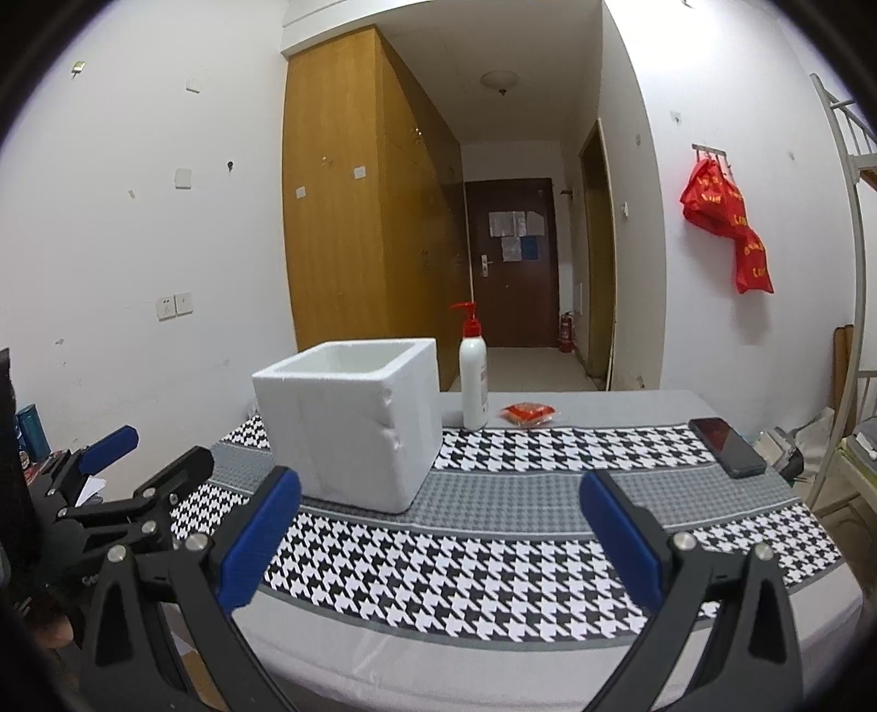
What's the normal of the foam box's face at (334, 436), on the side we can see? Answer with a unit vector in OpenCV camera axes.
[-0.25, 0.25, -0.93]
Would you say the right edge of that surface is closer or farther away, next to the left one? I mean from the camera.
closer
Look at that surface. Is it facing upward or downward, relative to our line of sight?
down
